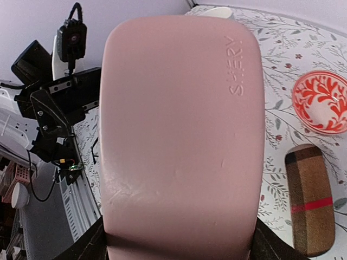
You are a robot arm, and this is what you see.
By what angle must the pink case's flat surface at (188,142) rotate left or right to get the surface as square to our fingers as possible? Turn it right by 2 degrees
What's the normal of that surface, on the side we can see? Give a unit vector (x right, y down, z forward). x=-0.04, y=0.02, z=-1.00
